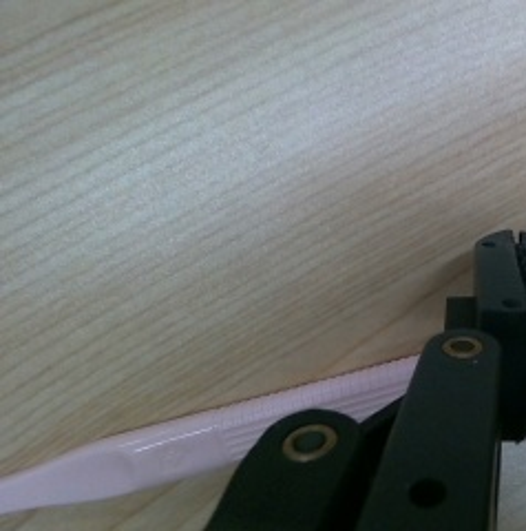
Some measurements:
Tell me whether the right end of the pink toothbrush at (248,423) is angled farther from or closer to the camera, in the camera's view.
Closer
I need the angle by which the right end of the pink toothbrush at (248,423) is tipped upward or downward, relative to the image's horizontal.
Up by 19 degrees
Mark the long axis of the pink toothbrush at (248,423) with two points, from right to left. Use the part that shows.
(417,367) and (0,507)
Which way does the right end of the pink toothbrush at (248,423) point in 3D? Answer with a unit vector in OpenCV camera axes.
(0.92, -0.29, -0.25)
